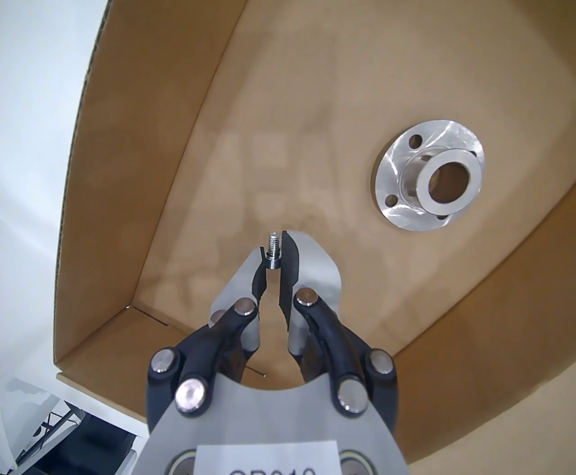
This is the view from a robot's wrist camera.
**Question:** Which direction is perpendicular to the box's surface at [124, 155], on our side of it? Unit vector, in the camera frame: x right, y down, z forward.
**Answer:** (0.84, 0.54, 0.08)

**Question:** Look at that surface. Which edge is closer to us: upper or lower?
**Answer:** upper

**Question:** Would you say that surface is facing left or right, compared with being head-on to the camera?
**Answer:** right

